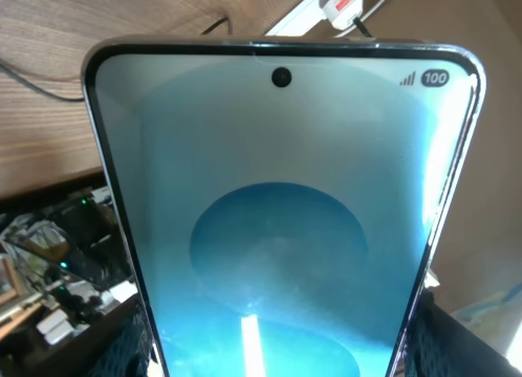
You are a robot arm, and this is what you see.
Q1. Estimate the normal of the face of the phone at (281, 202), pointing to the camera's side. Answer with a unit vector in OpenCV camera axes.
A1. x=-0.07, y=0.46, z=-0.89

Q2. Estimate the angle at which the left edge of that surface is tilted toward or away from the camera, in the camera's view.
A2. 1° away from the camera

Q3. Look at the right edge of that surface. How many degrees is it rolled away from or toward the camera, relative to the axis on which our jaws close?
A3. 1° toward the camera

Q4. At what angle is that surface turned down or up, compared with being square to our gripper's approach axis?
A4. 1° down

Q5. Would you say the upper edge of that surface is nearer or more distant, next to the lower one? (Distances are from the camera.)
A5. Nearer

